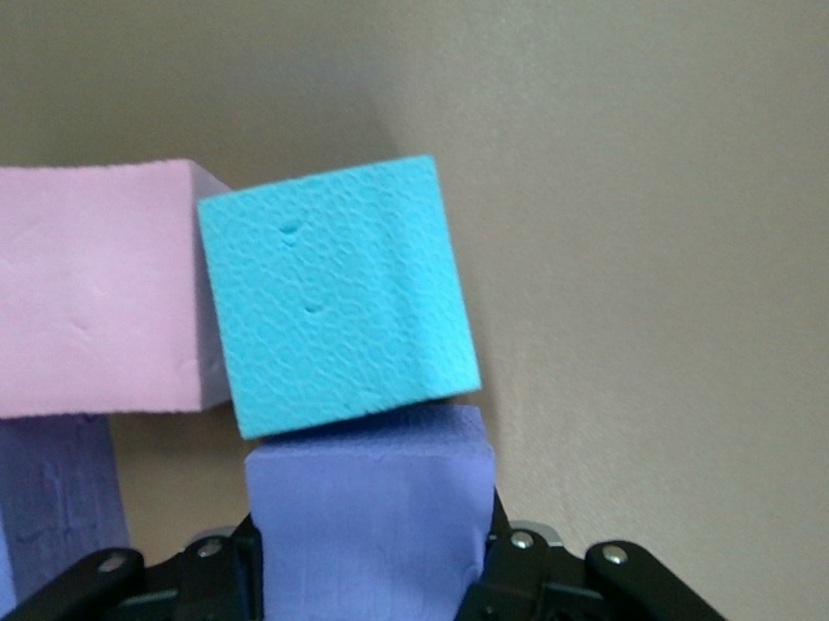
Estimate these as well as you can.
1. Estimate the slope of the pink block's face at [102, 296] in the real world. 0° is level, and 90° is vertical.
3 degrees
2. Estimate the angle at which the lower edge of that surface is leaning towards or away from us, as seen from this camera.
towards by 3 degrees
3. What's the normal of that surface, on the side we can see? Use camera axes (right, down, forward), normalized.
x=0.04, y=-0.03, z=-1.00
